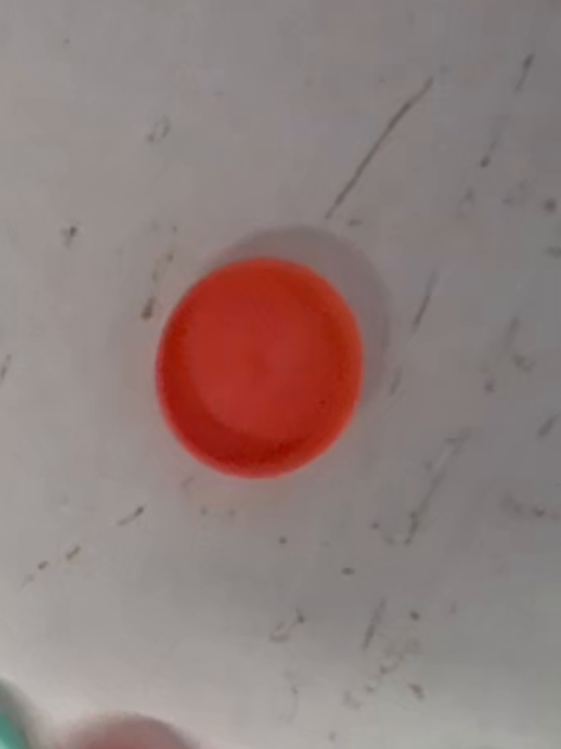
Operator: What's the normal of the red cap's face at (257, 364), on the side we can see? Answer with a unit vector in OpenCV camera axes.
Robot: x=0.06, y=0.11, z=-0.99
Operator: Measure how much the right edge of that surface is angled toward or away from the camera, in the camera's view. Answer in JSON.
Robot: {"direction": "away", "degrees": 2}
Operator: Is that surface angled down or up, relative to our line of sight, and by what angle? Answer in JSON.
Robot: {"direction": "down", "degrees": 6}
